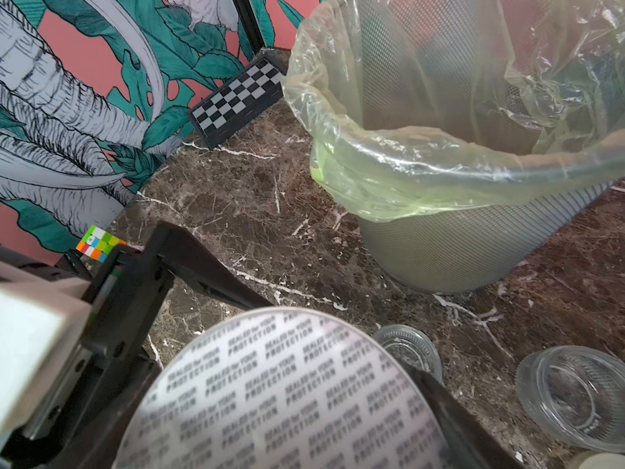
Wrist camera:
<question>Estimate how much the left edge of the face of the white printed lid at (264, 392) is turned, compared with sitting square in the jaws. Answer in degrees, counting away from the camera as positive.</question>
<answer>2</answer>
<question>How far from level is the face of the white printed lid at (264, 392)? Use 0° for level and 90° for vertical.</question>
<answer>17°</answer>
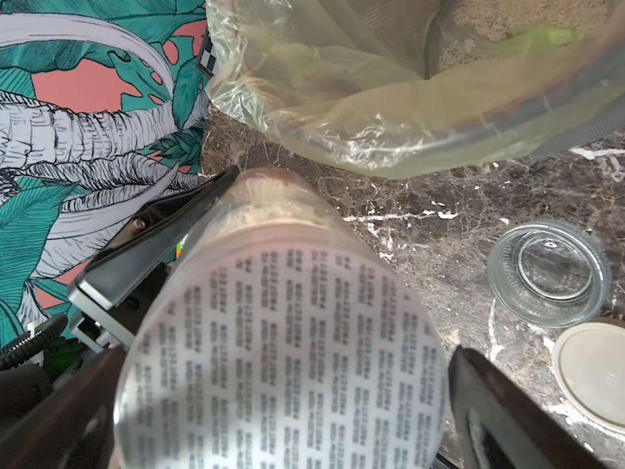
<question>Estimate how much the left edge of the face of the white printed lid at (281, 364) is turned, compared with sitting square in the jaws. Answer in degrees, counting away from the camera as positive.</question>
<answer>-6</answer>
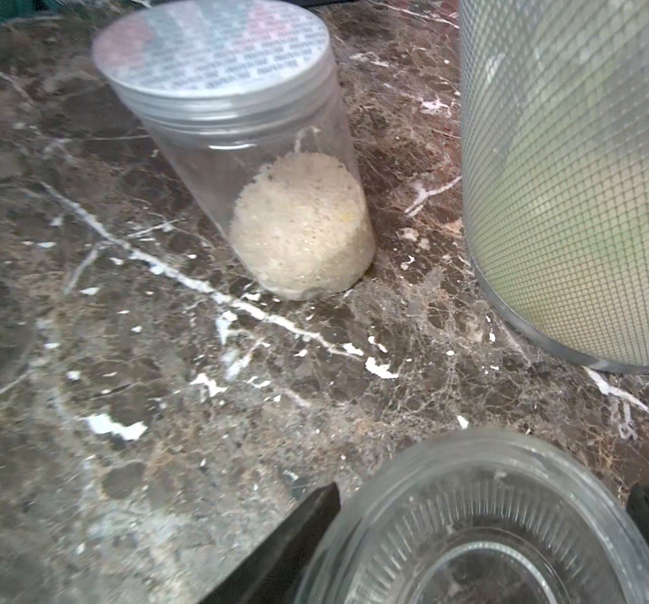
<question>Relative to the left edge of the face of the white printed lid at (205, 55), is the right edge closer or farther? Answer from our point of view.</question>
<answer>Closer</answer>
